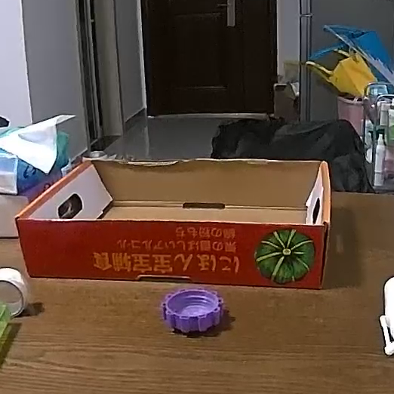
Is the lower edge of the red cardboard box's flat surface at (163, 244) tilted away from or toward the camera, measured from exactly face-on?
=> Away
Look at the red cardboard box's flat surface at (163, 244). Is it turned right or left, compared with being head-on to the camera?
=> Left
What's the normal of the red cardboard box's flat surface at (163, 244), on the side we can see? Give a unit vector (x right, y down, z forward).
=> x=-0.20, y=0.37, z=-0.91
